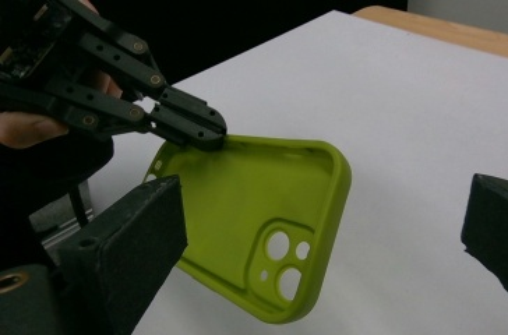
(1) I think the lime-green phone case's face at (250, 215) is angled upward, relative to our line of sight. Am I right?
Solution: yep
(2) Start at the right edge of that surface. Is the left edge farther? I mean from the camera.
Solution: yep
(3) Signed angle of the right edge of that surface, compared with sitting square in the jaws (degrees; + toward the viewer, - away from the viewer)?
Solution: 34
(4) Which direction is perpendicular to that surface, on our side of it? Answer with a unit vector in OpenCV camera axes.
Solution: x=-0.65, y=-0.35, z=-0.67
